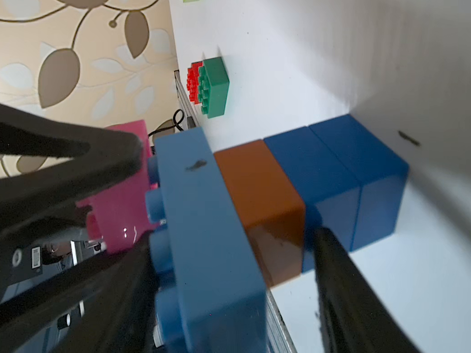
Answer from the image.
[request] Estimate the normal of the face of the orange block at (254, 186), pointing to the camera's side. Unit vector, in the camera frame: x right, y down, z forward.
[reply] [-0.04, -0.72, -0.69]
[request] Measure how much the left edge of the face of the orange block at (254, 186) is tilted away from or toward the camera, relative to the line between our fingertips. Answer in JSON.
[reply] {"direction": "away", "degrees": 3}
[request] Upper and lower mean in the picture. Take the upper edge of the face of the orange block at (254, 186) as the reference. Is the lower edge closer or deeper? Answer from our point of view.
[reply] closer
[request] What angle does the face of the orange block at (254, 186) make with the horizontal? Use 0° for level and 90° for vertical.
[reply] 89 degrees
